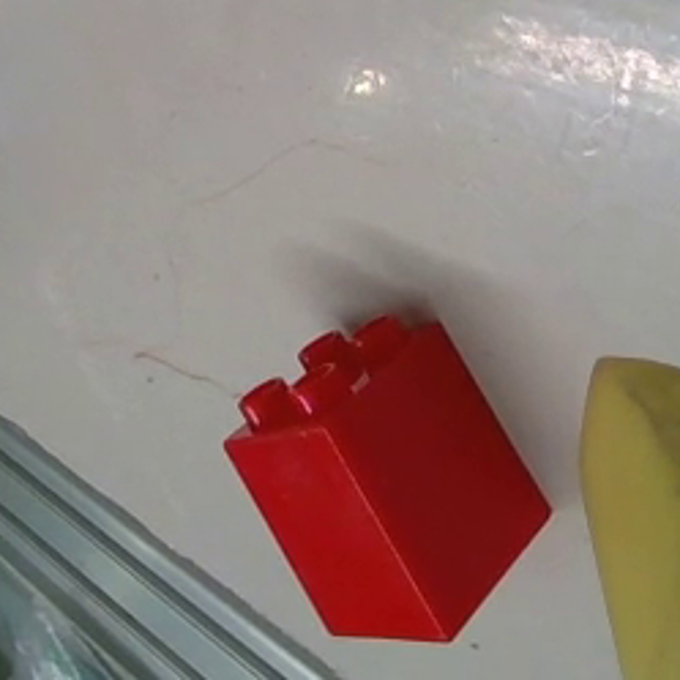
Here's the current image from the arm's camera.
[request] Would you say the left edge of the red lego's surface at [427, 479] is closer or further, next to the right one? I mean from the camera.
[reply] closer
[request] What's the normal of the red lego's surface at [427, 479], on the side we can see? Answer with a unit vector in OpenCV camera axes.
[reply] [0.56, -0.16, -0.81]
